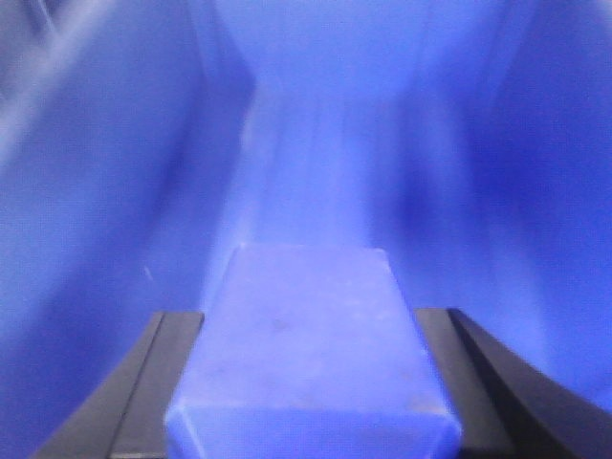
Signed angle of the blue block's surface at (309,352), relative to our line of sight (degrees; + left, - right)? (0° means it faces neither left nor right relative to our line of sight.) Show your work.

Normal (right, down, forward): x=0.02, y=-0.91, z=-0.42
Result: -2

